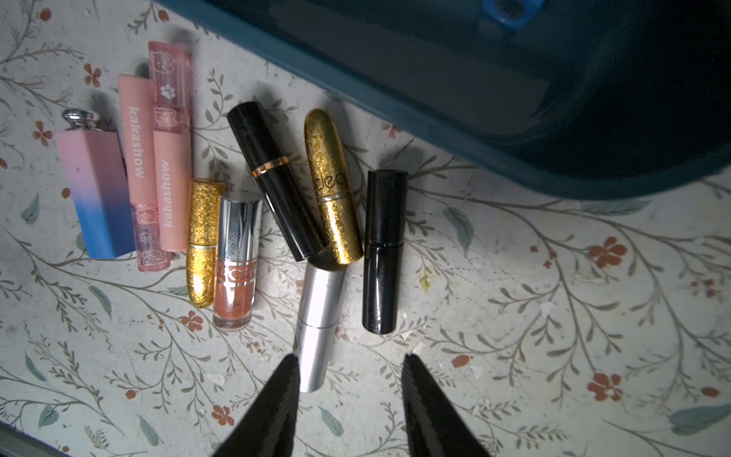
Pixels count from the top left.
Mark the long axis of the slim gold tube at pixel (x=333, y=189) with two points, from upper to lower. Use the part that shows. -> (x=316, y=109) and (x=349, y=263)
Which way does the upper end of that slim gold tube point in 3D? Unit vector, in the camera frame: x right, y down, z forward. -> (-0.20, -0.96, -0.21)
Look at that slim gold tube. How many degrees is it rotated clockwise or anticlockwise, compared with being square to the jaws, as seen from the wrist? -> Anticlockwise by 13°.
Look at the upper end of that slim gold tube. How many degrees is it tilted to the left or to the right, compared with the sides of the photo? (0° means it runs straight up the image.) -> Left by 12°.
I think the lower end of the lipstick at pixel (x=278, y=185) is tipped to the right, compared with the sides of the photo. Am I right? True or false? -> True.
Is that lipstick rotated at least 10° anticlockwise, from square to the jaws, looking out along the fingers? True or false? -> True.
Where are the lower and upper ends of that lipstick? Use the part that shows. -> (x=312, y=255) and (x=238, y=104)
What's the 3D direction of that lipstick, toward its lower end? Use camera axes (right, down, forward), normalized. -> (0.43, 0.88, 0.18)
